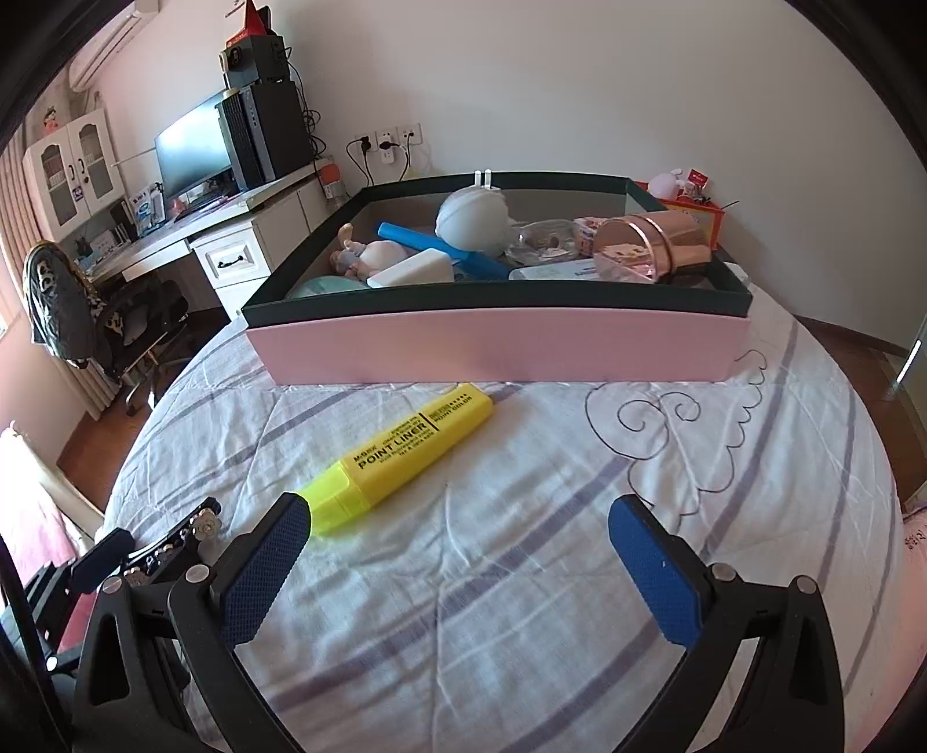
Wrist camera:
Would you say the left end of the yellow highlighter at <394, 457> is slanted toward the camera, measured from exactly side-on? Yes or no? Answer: yes
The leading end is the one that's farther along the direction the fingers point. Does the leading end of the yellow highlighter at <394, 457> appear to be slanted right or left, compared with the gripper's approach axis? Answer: right
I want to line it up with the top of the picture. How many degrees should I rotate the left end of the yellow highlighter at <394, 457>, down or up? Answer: turn it up by 35°
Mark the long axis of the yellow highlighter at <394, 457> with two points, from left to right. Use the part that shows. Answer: <303, 521> and <485, 392>
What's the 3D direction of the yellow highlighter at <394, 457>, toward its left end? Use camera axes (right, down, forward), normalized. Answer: [-0.75, 0.50, -0.44]
